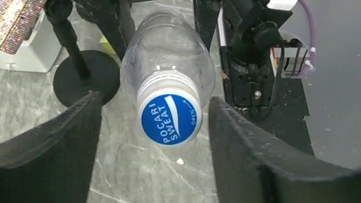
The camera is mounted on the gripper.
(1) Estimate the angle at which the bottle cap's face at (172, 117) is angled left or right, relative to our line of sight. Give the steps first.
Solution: Normal (right, down, forward): x=0.05, y=0.42, z=-0.91
Result: 1° right
